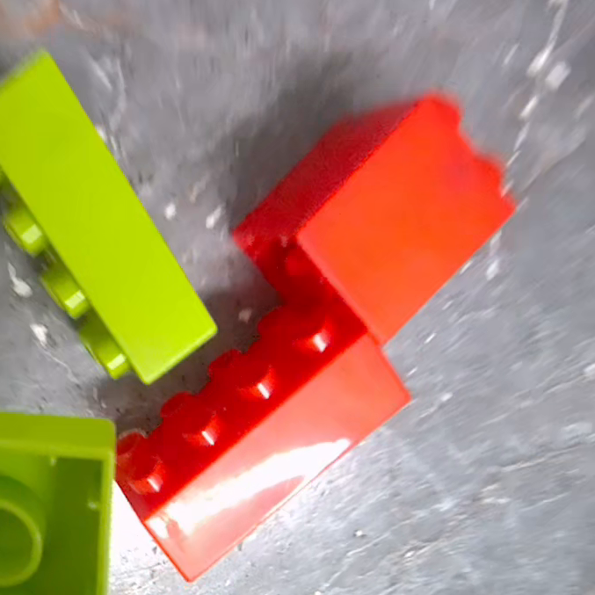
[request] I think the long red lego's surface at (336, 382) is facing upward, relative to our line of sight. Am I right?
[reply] no
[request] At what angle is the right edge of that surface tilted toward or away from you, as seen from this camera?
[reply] away by 34°
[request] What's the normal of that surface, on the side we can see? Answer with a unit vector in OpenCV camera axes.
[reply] (0.51, 0.10, -0.86)
